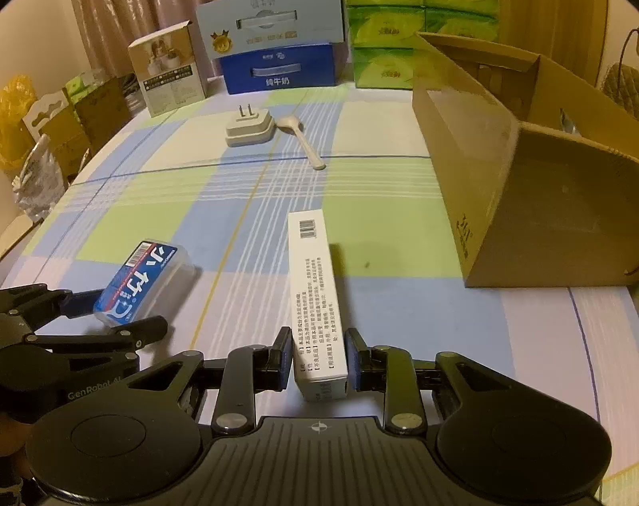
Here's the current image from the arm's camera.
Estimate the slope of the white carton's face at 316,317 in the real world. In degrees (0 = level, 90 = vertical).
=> 4°
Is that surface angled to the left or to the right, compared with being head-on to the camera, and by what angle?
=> Left by 8°
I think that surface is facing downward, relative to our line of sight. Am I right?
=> Nope
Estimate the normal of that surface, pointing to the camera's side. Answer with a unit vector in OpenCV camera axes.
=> x=-0.11, y=-0.70, z=-0.71
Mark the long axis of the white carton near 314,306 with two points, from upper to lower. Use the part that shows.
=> 304,210 and 325,400
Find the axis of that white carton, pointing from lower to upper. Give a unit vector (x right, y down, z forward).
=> x=-0.10, y=-0.70, z=0.71
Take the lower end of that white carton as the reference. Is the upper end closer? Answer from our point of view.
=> Nope
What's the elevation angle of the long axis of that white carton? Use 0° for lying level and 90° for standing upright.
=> 4°
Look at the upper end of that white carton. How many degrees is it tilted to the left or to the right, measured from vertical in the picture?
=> Left by 6°
